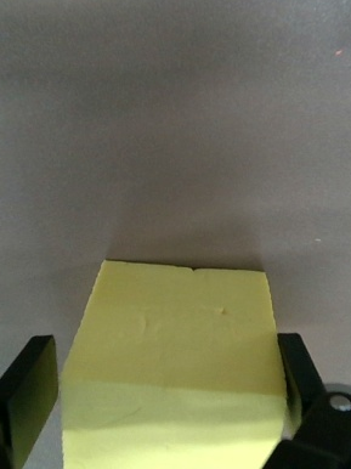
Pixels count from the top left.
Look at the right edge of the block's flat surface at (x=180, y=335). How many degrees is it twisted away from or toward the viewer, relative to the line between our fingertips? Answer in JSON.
{"direction": "away", "degrees": 5}
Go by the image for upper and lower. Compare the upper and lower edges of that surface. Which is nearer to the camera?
lower
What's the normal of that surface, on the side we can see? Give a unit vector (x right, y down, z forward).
[0.06, -0.87, -0.49]
